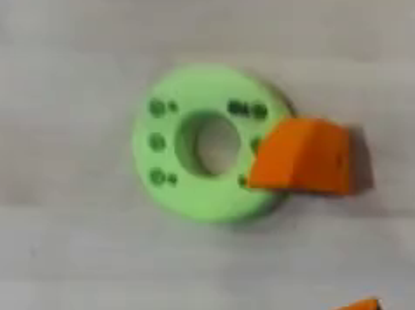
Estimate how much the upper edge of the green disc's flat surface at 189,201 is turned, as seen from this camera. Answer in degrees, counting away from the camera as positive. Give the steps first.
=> Normal (right, down, forward): (-0.49, -0.09, -0.86)
Result: 2
